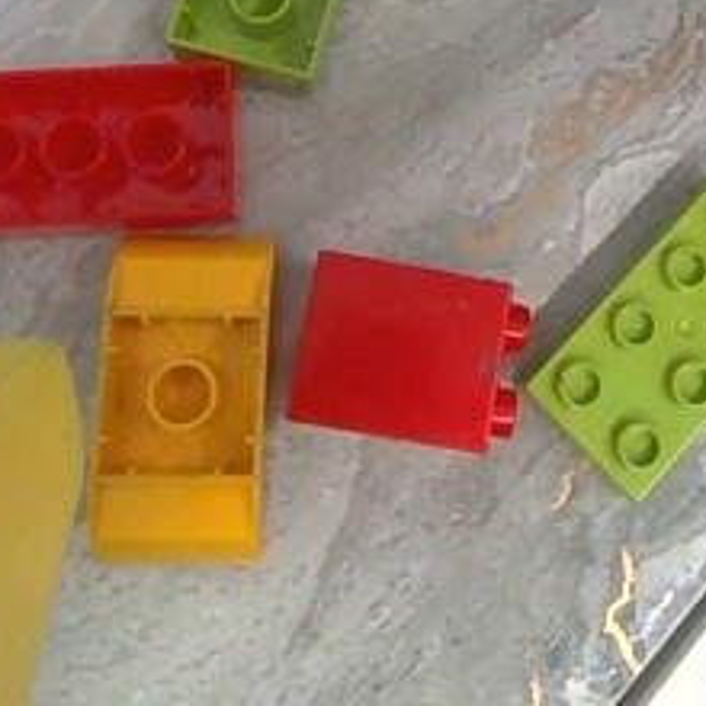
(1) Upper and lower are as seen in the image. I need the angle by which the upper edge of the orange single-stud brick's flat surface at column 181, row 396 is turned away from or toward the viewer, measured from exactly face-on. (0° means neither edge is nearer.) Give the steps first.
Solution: Normal (right, down, forward): [-0.13, -0.04, -0.99]
Result: Away by 1 degree
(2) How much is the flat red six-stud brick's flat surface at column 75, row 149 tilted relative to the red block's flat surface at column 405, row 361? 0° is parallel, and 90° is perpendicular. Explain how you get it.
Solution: Normal (right, down, forward): [0.03, 0.12, -0.99]
Other normal: [-0.03, 0.02, -1.00]
Result: 6 degrees
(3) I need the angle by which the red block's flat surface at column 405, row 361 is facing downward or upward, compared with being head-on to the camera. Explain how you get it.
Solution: Normal (right, down, forward): [-0.03, 0.02, -1.00]
Result: Down by 1 degree
